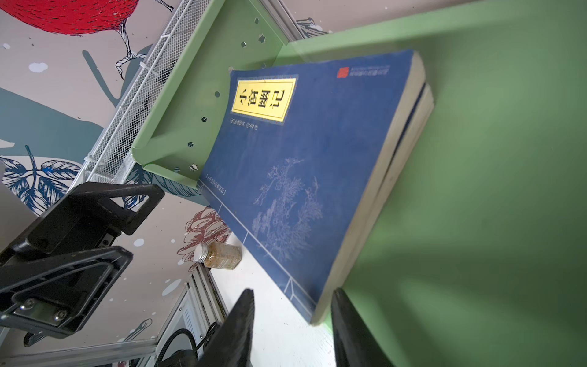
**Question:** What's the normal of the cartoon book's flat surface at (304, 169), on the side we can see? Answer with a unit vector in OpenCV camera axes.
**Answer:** [-0.69, -0.22, -0.69]

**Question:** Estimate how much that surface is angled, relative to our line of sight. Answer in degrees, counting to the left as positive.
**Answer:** 42

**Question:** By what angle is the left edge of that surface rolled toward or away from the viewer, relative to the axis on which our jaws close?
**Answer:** Away from the viewer by 44 degrees

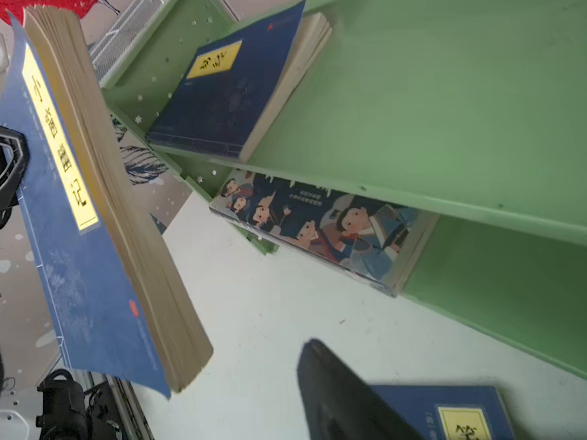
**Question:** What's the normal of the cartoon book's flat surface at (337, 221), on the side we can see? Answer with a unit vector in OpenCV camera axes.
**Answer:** [-0.48, -0.51, -0.71]

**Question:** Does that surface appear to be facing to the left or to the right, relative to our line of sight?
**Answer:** To the left

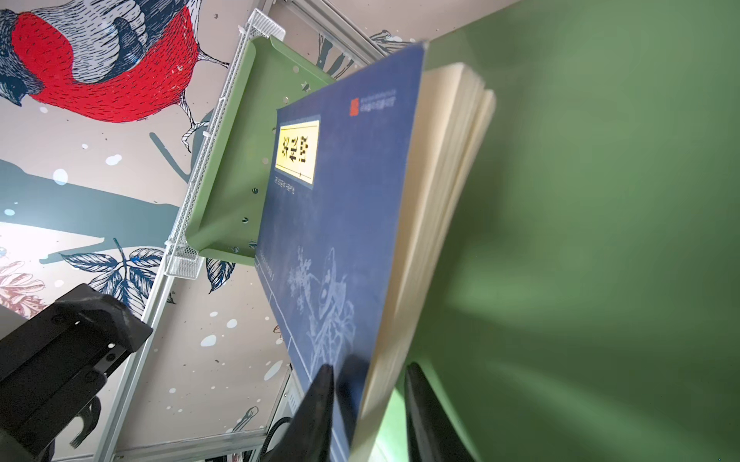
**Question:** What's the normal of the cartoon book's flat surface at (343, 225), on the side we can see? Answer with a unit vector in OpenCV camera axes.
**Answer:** [-0.85, -0.09, -0.52]

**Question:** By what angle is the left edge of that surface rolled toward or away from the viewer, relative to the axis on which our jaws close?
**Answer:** Away from the viewer by 59 degrees

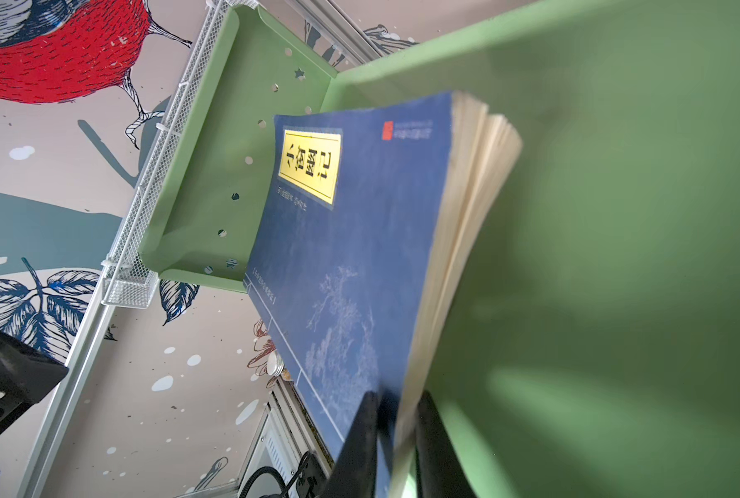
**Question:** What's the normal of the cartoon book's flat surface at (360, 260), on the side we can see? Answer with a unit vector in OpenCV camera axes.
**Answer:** [-0.83, -0.12, -0.54]

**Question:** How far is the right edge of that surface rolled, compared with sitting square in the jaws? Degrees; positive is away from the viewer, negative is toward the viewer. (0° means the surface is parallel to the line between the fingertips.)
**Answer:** -51

